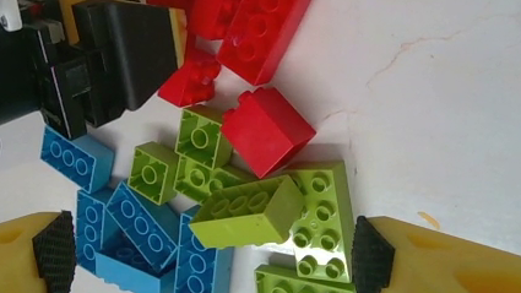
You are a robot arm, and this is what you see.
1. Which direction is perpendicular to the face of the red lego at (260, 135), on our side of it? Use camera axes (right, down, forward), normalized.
x=-0.46, y=0.22, z=-0.86
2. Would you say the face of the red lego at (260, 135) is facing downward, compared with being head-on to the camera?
Yes.
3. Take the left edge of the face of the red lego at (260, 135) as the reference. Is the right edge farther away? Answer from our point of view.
No.
